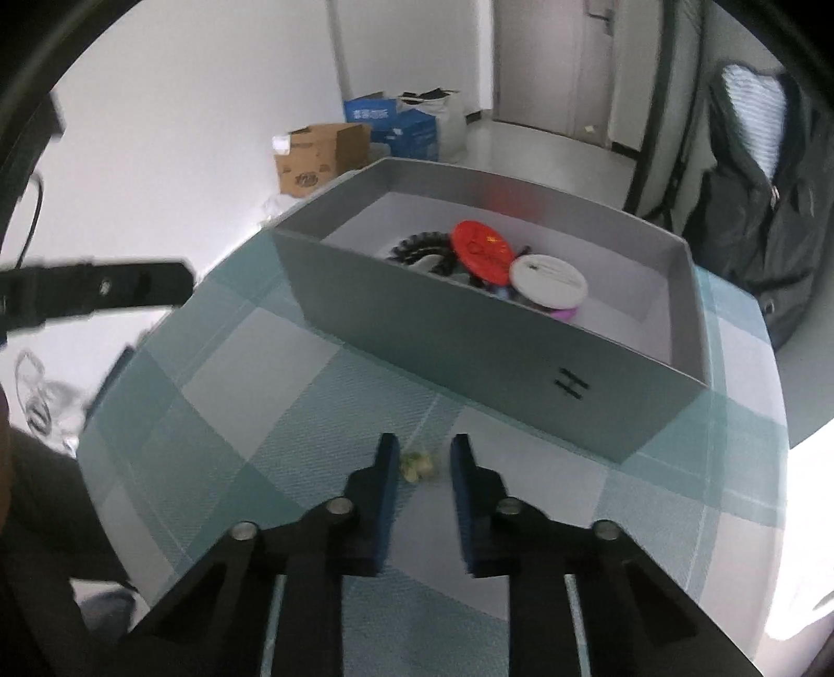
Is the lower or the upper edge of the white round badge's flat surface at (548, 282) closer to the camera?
Lower
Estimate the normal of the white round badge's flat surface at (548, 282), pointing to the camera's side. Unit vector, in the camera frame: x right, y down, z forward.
(-0.05, -0.61, -0.79)
